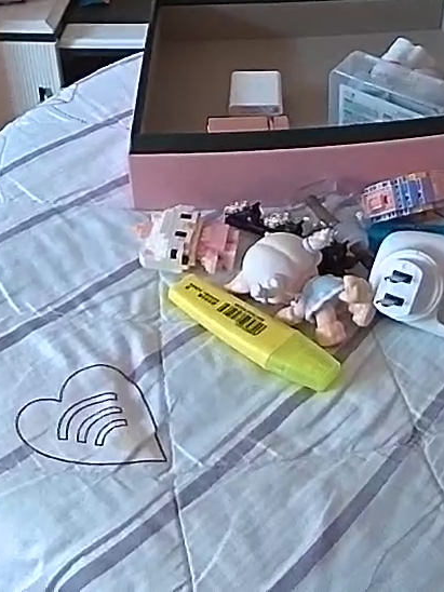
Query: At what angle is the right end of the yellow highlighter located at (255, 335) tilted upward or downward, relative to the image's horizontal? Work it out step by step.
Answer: Ends: right (339, 384); left (172, 280)
Result: 32° down
